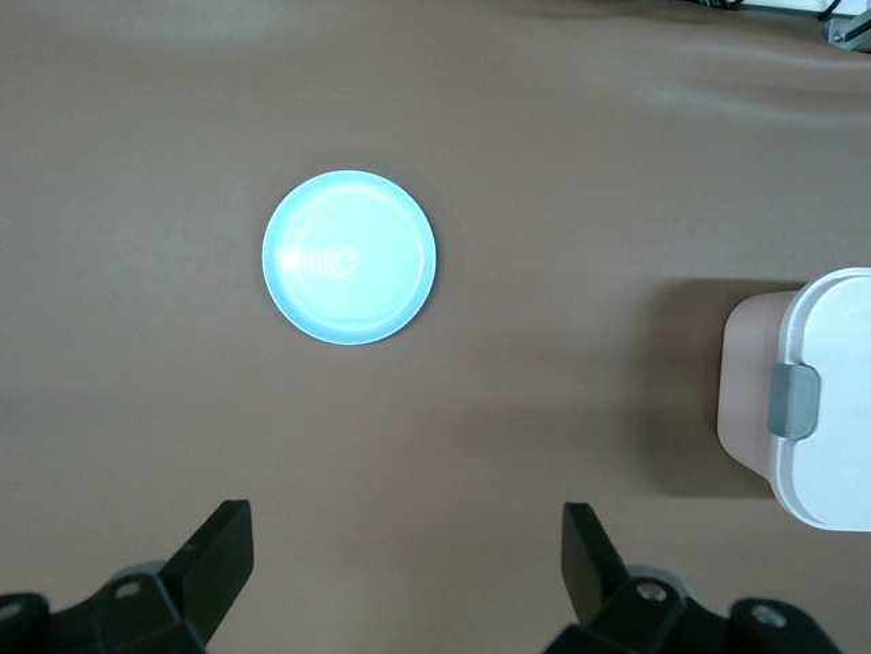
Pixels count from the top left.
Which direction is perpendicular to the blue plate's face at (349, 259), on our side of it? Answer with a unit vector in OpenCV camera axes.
[0.04, 0.06, -1.00]
